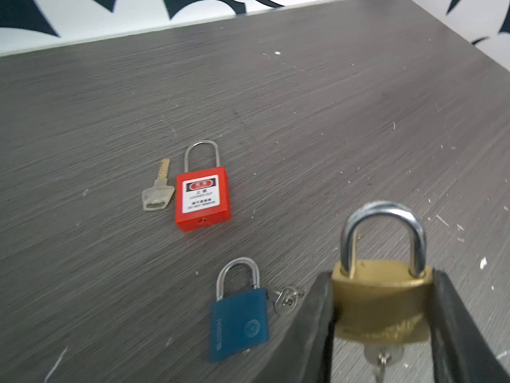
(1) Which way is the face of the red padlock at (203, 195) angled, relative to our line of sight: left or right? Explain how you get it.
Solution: Normal (right, down, forward): x=-0.13, y=-0.49, z=-0.86
Result: Left
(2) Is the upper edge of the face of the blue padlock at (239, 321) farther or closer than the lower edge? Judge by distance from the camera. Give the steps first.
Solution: Normal (right, down, forward): x=-0.14, y=-0.50, z=-0.85
Result: Farther
